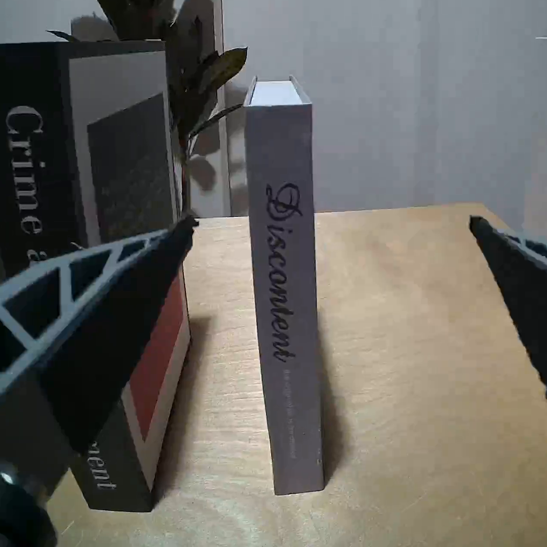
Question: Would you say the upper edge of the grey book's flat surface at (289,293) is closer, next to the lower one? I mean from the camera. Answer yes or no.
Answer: yes

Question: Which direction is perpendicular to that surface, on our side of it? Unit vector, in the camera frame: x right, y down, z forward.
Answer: [-0.01, 0.50, -0.86]

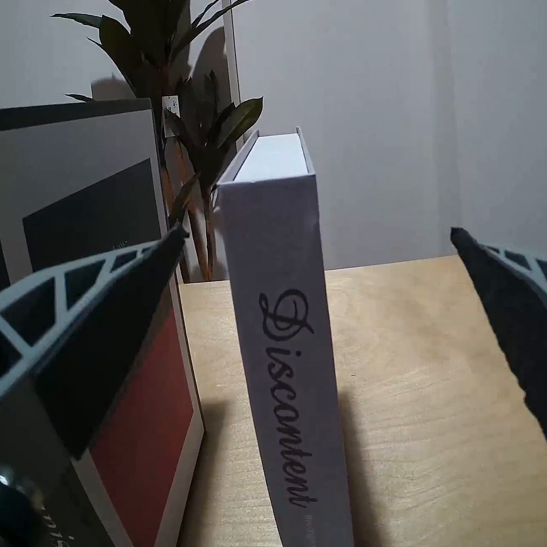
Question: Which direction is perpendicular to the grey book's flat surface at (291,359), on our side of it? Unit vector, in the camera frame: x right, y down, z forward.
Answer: [-0.06, 0.42, -0.90]

